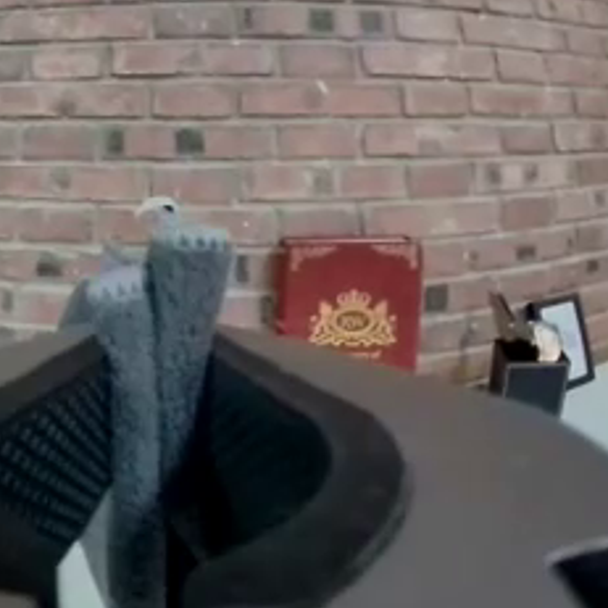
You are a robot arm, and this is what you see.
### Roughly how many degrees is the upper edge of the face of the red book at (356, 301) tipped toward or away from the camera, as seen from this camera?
17° toward

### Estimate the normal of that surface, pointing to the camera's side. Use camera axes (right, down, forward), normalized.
[0.04, 0.30, -0.95]

